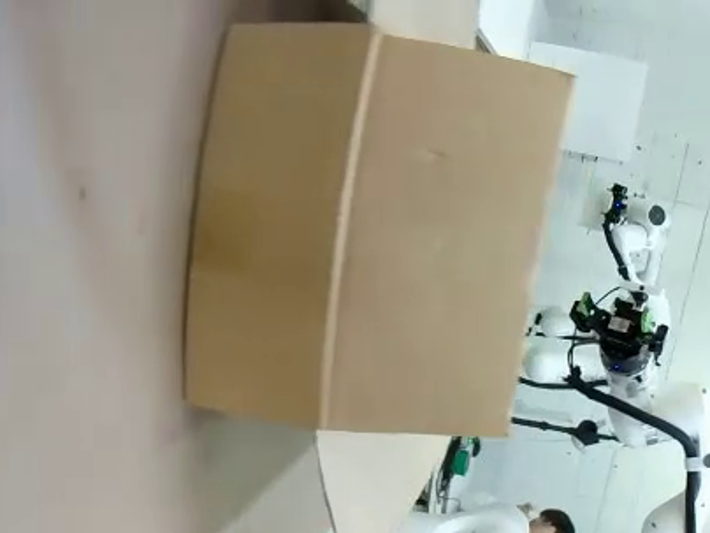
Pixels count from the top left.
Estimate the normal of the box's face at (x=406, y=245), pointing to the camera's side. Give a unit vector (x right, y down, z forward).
x=-0.06, y=0.11, z=-0.99
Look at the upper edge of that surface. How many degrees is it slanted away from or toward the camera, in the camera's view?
5° toward the camera
